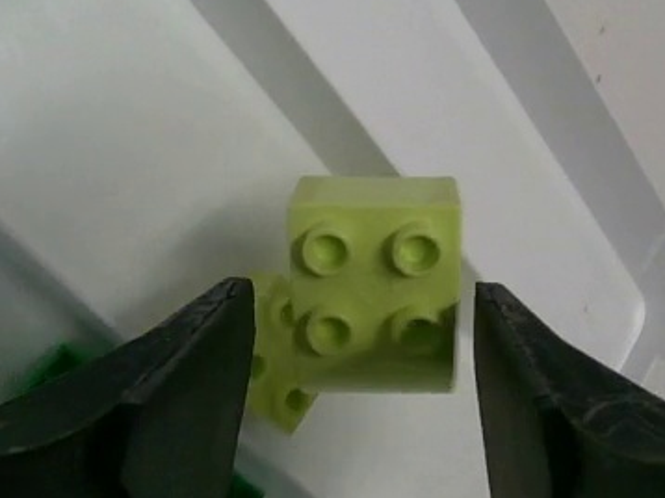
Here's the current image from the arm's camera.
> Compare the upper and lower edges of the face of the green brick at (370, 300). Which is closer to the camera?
Upper.
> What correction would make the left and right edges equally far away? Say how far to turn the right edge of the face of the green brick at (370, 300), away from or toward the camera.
Turn it 6° away from the camera.
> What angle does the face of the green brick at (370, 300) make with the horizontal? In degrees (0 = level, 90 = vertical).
43°.
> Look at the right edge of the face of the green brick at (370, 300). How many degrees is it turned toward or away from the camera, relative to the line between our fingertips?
3° toward.
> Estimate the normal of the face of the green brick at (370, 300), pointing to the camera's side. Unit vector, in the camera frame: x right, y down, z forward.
x=-0.14, y=0.30, z=-0.94
